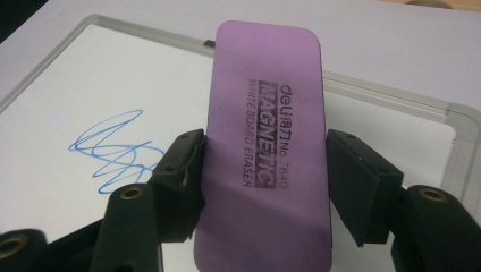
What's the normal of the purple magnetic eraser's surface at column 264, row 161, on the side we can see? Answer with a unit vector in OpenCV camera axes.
x=0.00, y=-0.27, z=-0.96
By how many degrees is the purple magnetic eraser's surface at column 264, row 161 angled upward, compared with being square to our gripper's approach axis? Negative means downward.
34
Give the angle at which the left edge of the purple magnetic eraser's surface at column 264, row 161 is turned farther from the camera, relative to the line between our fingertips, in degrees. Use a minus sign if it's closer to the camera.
1
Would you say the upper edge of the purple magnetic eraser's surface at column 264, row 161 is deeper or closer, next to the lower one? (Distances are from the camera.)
Deeper
